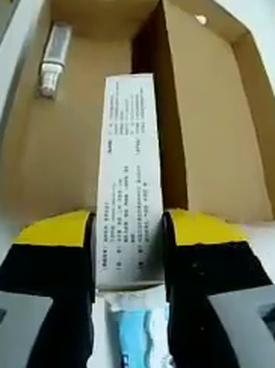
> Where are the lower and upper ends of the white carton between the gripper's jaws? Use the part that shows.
(126, 290) and (130, 74)
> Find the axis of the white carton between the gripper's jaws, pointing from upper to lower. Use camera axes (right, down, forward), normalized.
(0.00, 0.87, -0.50)
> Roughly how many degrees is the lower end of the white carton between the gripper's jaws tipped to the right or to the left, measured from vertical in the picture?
1 deg left
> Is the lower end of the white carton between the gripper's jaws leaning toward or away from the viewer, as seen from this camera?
Toward
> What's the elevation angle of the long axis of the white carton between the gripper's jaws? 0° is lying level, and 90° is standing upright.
8 deg
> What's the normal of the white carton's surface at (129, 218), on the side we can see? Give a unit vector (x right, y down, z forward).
(-0.04, -0.51, -0.86)
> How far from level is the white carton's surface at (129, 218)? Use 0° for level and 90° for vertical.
15 deg
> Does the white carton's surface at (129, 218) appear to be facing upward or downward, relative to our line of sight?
Up
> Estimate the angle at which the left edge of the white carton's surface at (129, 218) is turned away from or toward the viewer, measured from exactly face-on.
4 deg away
